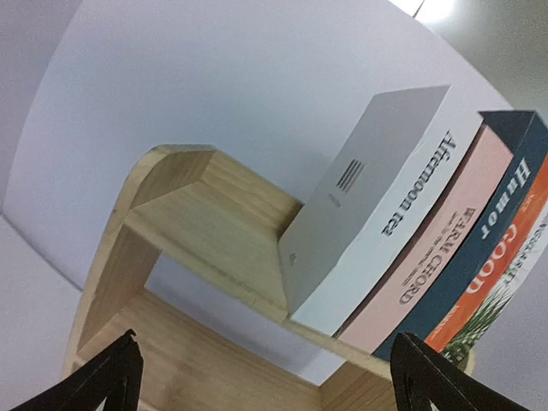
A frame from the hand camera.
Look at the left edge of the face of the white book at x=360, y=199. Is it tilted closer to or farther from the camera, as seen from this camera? farther
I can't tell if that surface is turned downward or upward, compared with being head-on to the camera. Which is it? up
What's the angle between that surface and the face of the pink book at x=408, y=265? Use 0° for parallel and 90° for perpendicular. 87 degrees
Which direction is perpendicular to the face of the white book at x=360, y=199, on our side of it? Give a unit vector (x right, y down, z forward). [-0.85, -0.49, -0.21]
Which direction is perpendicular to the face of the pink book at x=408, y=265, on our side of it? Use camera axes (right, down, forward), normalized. [0.02, 0.28, -0.96]
